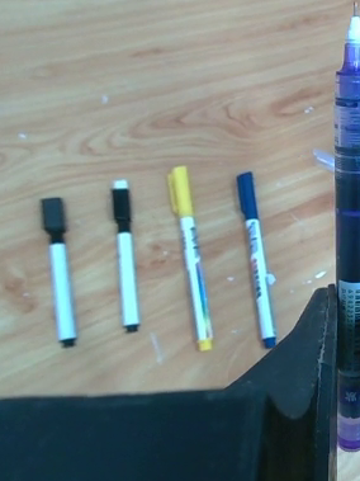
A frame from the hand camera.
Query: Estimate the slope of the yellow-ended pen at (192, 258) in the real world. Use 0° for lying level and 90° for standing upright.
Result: 1°
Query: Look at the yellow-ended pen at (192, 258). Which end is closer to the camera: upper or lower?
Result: the lower end
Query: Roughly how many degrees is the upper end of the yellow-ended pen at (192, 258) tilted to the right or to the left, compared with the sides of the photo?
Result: to the left by 10°
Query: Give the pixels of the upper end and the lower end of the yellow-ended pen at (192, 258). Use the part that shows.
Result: (176, 167) and (208, 350)
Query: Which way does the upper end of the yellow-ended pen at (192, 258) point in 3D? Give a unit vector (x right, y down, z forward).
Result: [-0.15, -0.93, 0.33]
